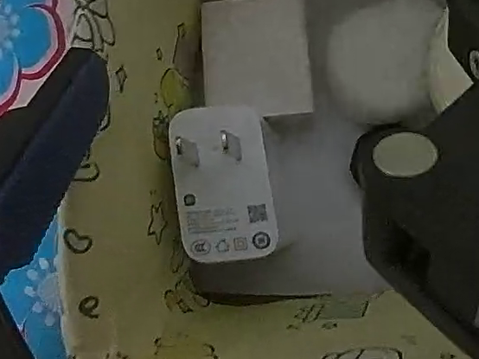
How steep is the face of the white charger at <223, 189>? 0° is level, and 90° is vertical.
3 degrees.

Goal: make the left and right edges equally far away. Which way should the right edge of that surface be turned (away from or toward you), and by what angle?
Turn it 13 degrees away from me.

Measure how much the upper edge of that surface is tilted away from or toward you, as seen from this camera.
0 degrees.

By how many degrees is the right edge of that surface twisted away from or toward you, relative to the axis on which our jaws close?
5 degrees toward.

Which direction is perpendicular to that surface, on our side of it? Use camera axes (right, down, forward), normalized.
(-0.19, -0.02, -0.98)

